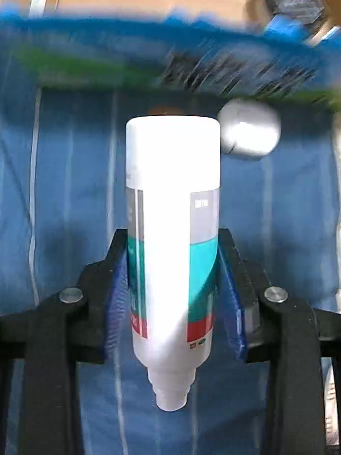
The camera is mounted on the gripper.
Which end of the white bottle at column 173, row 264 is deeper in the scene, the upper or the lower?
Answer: Lower
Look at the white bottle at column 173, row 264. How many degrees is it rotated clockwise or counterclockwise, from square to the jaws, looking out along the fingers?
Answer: 0°
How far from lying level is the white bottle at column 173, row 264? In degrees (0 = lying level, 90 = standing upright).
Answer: 15°
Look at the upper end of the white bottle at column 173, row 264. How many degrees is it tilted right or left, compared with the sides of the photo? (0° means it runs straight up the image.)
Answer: Right by 1°
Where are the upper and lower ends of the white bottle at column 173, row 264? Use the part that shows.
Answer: column 174, row 115 and column 171, row 411
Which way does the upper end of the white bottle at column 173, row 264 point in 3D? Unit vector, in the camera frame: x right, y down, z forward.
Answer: x=0.01, y=-0.95, z=-0.31
